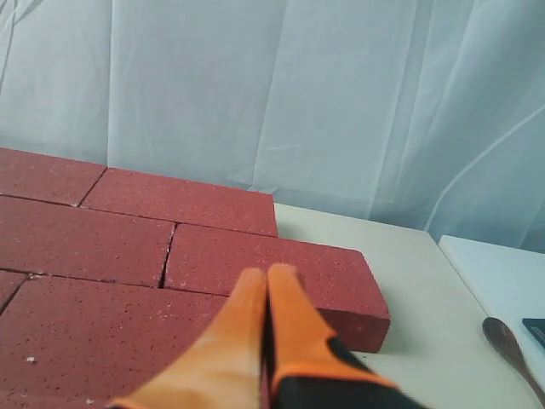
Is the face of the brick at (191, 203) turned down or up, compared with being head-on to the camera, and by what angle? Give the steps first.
Normal (right, down, forward): x=0.23, y=-0.86, z=-0.46
Result: 60° up
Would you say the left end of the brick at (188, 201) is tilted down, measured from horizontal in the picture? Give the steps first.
Ends: left (86, 184); right (280, 217)
Result: no
